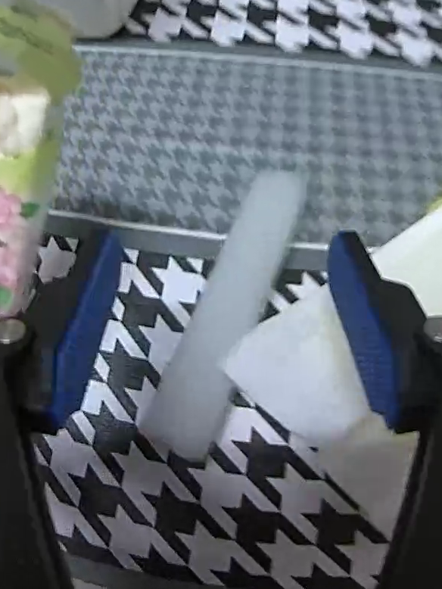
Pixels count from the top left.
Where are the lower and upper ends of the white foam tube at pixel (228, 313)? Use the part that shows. (166, 452) and (285, 169)
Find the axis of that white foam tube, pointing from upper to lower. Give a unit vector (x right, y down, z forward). [-0.37, 0.89, -0.25]
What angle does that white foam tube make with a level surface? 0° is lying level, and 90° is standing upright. 5 degrees.
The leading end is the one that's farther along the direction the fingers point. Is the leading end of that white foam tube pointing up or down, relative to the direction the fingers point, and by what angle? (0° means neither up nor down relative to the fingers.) 38 degrees up.
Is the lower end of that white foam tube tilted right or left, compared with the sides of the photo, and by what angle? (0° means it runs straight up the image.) 23 degrees left.
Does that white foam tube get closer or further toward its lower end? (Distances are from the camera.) Closer.
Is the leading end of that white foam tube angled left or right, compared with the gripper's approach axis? Right.
